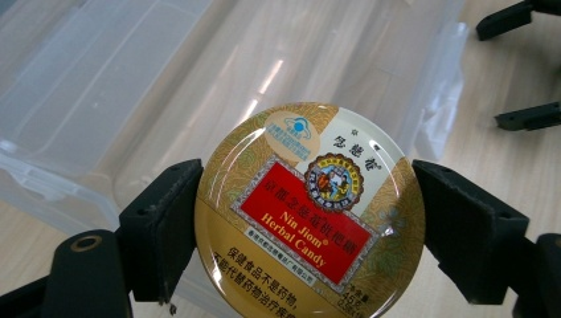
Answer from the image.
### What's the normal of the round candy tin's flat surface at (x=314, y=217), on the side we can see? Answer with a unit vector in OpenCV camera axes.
x=0.01, y=-0.12, z=-0.99

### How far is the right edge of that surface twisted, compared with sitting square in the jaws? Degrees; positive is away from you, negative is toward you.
1

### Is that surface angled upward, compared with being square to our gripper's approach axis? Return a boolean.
true

